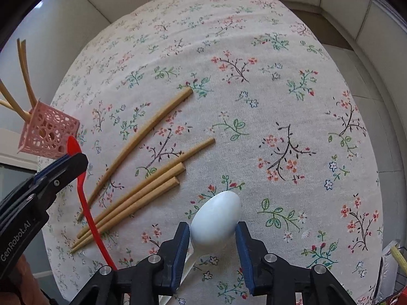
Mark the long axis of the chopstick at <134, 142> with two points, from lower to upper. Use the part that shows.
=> <87, 204> and <190, 88>
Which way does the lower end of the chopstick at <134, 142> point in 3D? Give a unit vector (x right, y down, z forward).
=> [-0.74, 0.67, 0.03]
